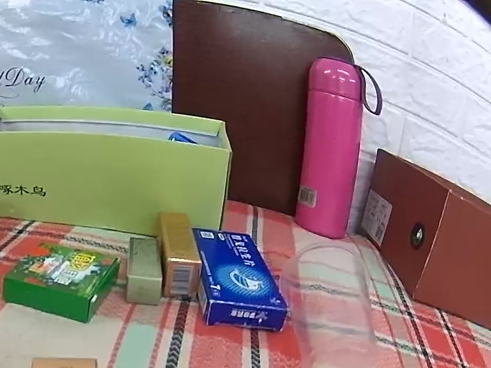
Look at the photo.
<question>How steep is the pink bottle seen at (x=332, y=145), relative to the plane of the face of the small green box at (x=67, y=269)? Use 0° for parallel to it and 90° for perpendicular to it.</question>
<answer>82°.</answer>
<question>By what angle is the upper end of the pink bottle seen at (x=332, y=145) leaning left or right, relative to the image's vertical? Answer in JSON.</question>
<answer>{"direction": "right", "degrees": 4}</answer>
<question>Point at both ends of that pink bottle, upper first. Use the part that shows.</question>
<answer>(x=334, y=55) and (x=321, y=236)</answer>
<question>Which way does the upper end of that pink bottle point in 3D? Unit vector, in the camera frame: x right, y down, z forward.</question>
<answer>(0.12, -0.98, -0.15)</answer>
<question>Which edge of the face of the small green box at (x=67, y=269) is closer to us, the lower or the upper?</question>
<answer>Lower.</answer>
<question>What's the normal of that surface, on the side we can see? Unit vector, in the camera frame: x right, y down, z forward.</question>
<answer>(0.21, -0.95, -0.25)</answer>
